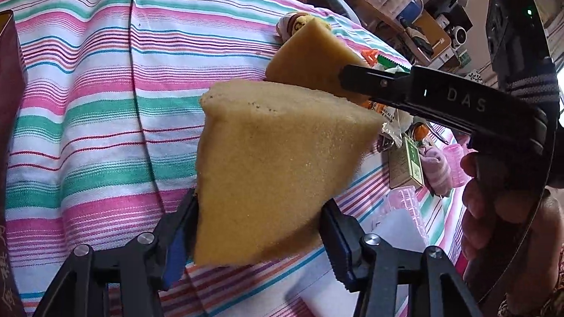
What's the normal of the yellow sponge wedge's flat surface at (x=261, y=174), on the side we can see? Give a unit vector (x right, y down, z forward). x=0.32, y=0.38, z=-0.87
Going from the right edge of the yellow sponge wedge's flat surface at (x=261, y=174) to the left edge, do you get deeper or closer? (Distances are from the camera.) closer
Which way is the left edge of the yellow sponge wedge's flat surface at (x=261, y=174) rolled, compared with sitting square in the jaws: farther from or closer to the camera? closer to the camera
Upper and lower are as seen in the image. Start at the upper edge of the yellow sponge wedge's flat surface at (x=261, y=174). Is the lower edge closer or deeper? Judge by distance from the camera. deeper
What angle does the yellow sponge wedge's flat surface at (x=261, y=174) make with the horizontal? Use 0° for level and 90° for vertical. 50°
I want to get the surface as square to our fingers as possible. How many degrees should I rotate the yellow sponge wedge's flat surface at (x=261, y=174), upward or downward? turn it upward by 1°
